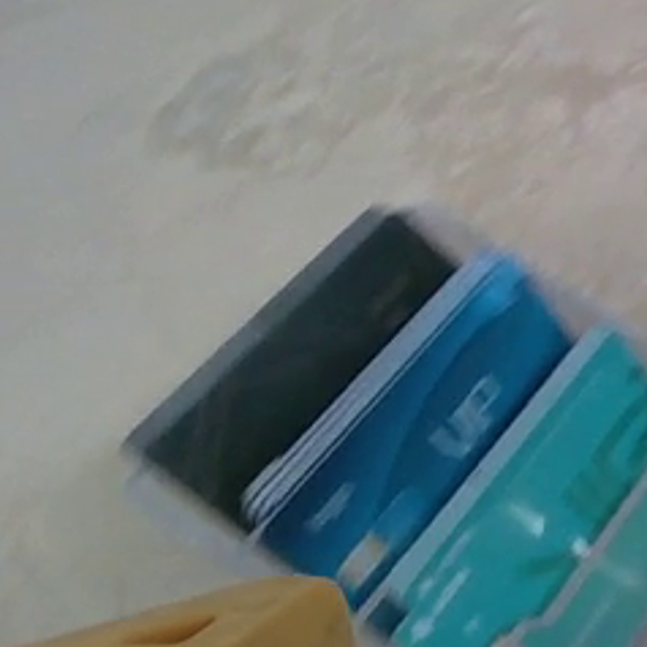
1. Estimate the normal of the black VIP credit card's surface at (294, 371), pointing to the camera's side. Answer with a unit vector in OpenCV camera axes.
x=0.20, y=-0.09, z=-0.97
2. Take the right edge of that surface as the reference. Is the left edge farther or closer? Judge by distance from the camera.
Closer
